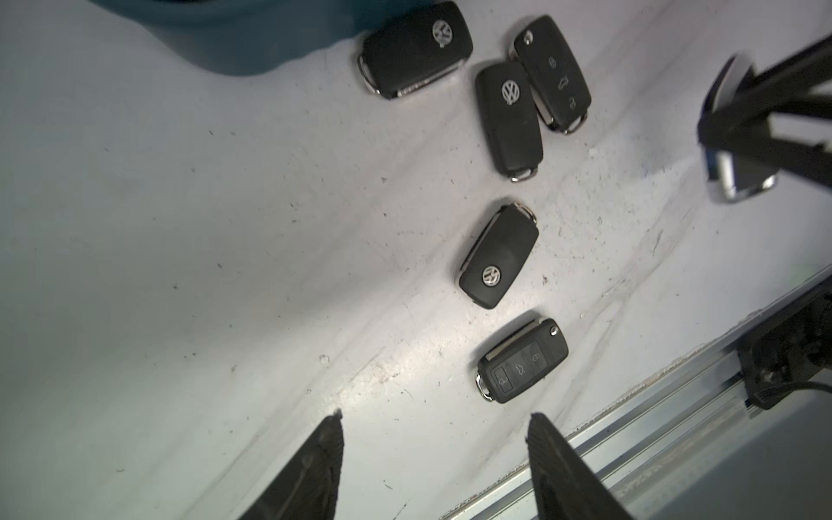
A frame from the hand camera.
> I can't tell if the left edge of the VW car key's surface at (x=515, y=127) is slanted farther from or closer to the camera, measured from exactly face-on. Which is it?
closer
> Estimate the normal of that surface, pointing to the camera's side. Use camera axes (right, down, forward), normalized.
(0.19, 0.15, -0.97)
